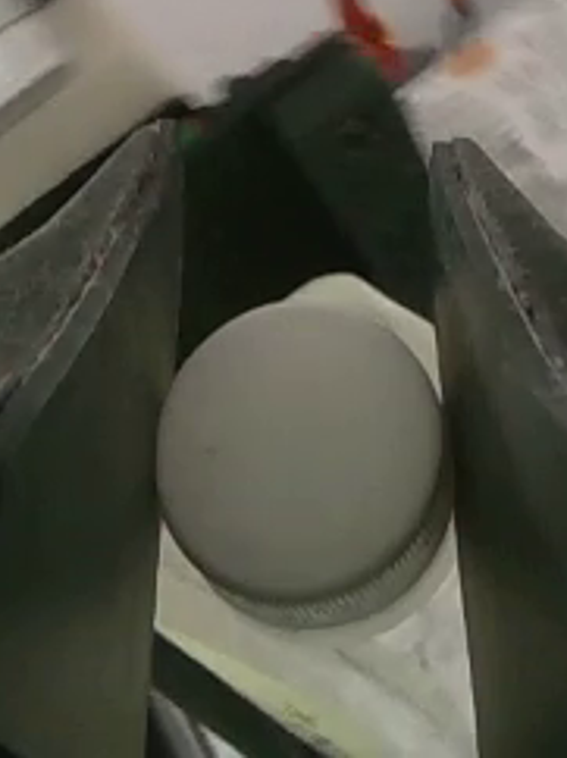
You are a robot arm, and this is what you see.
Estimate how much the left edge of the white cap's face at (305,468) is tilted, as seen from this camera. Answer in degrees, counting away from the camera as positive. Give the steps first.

Normal (right, down, forward): x=-0.02, y=-0.24, z=-0.97
Result: 0

